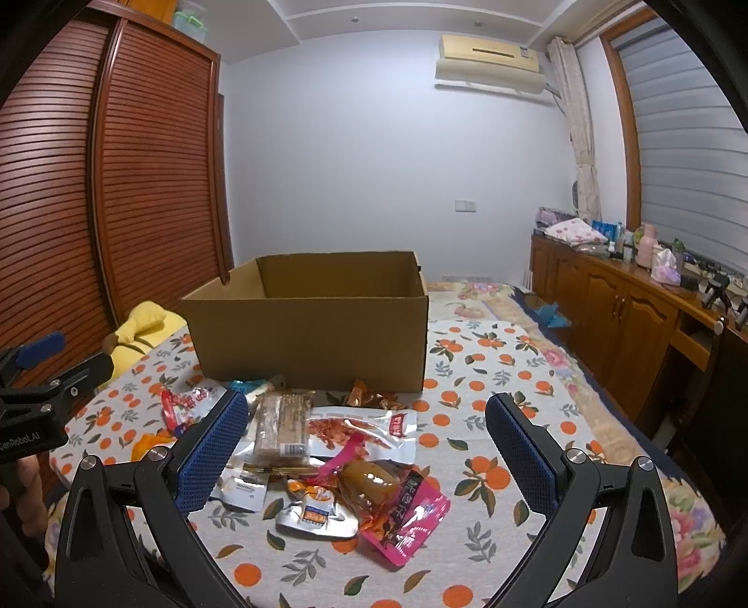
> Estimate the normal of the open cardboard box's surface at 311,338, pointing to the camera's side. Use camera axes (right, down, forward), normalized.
[-0.08, 0.40, -0.91]
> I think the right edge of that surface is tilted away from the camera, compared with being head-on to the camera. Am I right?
no
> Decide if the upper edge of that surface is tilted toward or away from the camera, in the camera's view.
toward
